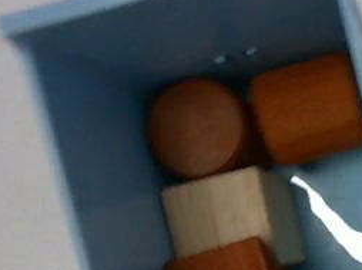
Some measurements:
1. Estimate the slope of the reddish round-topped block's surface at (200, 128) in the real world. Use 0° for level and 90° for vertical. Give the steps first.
Normal (right, down, forward): [-0.39, -0.17, -0.91]
Up: [-0.42, -0.15, -0.90]
Result: 2 degrees
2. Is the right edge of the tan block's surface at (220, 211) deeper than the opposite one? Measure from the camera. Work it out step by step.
Normal (right, down, forward): [-0.42, -0.15, -0.90]
Result: No
